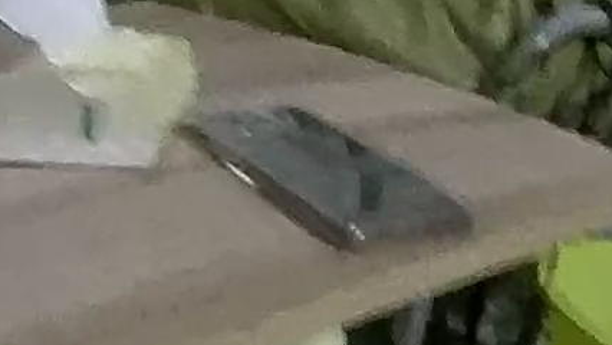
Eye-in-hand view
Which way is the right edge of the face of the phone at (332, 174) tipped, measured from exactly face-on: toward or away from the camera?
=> Away
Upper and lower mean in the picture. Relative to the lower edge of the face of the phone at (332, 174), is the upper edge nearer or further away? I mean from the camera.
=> Further away
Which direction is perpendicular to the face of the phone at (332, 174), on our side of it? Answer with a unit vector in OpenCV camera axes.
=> [0.09, -0.93, -0.36]
